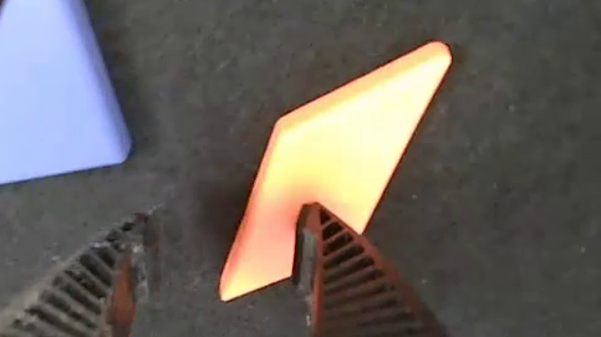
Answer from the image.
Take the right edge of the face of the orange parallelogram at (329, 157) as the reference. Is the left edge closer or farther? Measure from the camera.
closer
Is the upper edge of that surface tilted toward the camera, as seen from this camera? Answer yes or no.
yes
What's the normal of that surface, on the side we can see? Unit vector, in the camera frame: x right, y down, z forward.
(0.13, 0.54, -0.83)
